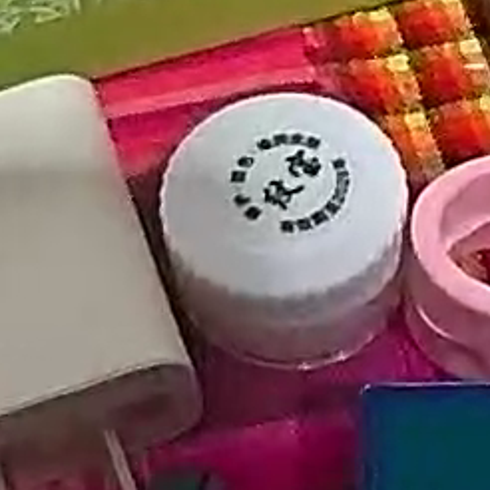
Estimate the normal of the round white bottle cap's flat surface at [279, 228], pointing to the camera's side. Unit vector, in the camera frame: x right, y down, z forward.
[-0.08, -0.50, -0.86]

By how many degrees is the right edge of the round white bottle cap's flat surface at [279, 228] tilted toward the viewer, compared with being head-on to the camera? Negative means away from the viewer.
4

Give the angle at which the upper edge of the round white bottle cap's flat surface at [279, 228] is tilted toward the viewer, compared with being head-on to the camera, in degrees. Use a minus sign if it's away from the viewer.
-31

